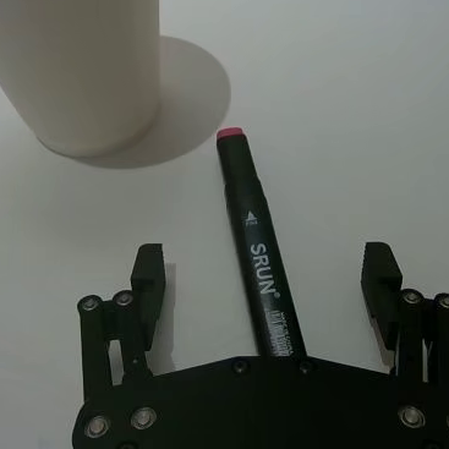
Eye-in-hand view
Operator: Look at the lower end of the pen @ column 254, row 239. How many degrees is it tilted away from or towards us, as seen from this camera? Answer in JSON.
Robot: {"direction": "towards", "degrees": 27}
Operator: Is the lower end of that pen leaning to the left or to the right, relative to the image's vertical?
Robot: right
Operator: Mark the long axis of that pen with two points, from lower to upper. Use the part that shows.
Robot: column 282, row 360 and column 228, row 128
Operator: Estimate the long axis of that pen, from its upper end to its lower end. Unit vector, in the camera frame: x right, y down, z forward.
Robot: [0.17, 0.86, -0.47]
